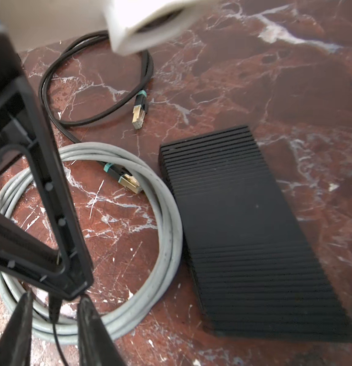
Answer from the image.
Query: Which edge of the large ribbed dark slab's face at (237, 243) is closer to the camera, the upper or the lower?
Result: the lower edge
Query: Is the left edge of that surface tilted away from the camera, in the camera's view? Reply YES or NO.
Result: NO
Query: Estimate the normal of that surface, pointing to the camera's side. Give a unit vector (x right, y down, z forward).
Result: (0.10, -0.43, -0.90)
